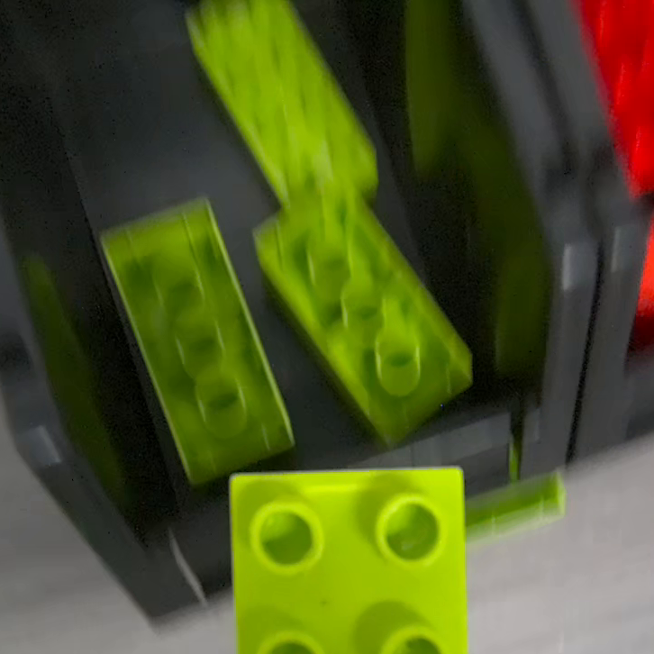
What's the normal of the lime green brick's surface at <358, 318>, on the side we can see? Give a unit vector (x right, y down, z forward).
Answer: x=-0.07, y=-0.36, z=-0.93
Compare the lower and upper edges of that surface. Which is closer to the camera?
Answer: The lower edge.
